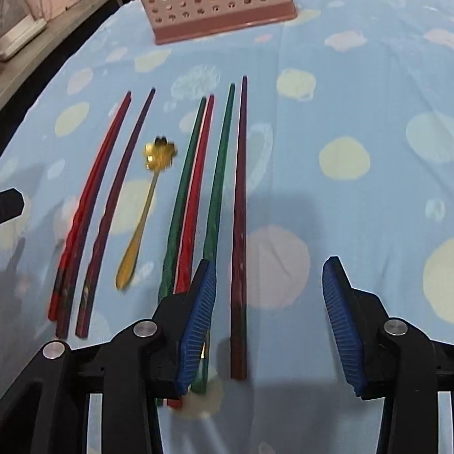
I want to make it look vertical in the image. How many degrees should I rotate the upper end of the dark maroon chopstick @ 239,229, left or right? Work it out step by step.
Ends: upper 244,76; lower 239,380
Result: turn it left by 1°
